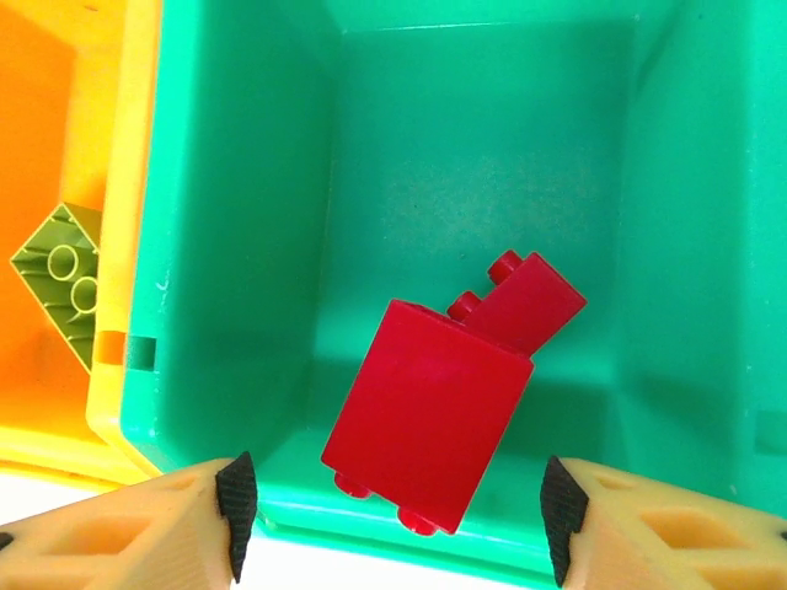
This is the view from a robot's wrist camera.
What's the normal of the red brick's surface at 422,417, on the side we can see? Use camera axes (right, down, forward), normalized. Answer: x=-0.19, y=-0.05, z=-0.98
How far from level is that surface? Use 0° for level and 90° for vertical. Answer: 1 deg
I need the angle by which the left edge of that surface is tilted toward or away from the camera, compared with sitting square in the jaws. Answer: away from the camera by 11 deg
